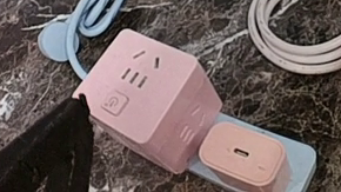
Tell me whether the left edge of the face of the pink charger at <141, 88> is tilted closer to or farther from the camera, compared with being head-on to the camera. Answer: farther
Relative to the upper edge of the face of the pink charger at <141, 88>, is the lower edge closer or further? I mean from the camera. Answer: closer
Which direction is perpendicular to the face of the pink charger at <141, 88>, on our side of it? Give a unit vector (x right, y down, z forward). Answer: x=-0.31, y=-0.45, z=-0.84
